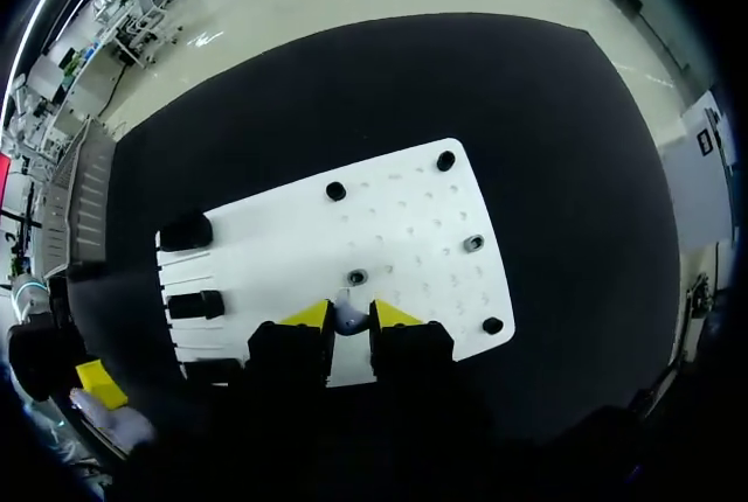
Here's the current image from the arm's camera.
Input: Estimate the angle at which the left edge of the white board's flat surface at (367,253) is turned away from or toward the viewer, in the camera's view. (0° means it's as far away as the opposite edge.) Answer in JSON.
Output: {"direction": "away", "degrees": 6}
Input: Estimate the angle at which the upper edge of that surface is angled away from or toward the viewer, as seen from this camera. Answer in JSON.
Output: {"direction": "away", "degrees": 3}
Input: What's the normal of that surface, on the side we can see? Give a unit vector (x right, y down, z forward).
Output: x=-0.08, y=-0.06, z=-1.00
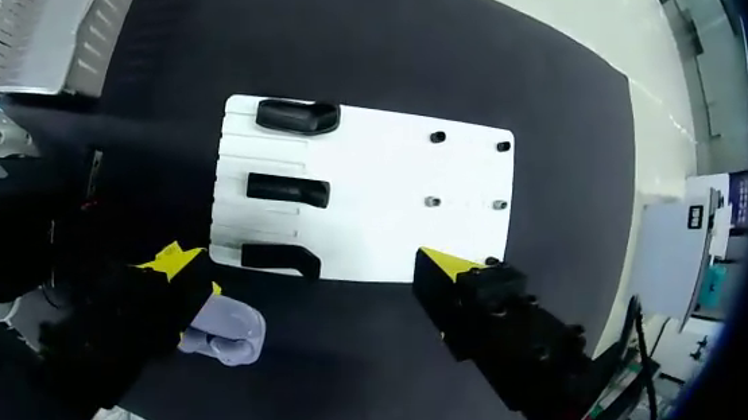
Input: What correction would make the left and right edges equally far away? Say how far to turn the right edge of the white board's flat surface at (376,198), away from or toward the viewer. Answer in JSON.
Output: {"turn": "toward", "degrees": 12}
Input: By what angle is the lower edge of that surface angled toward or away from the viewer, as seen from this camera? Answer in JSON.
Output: {"direction": "away", "degrees": 3}
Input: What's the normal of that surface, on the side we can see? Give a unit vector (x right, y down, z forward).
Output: x=0.21, y=0.09, z=-0.97
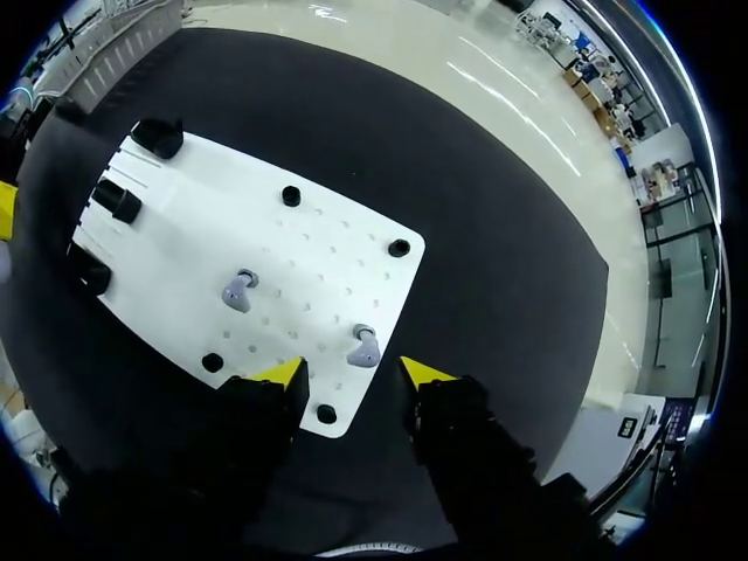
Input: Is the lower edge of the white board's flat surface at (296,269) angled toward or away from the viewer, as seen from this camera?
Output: Toward.
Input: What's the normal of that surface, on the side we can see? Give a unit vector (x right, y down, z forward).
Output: x=0.27, y=-0.11, z=-0.96
